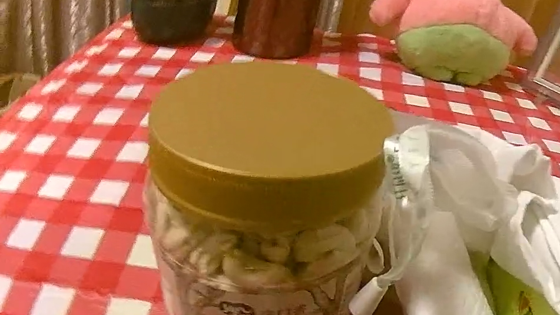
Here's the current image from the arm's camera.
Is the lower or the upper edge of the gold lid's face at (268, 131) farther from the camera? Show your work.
Normal (right, down, forward): (0.08, -0.83, -0.56)
Result: Upper
